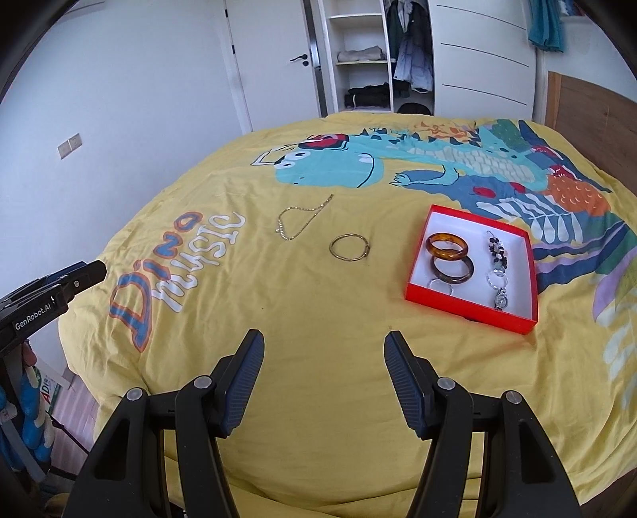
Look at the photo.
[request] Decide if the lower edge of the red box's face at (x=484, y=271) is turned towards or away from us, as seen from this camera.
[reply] Towards us
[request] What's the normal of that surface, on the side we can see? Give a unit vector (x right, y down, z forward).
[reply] x=-0.17, y=-0.69, z=-0.71
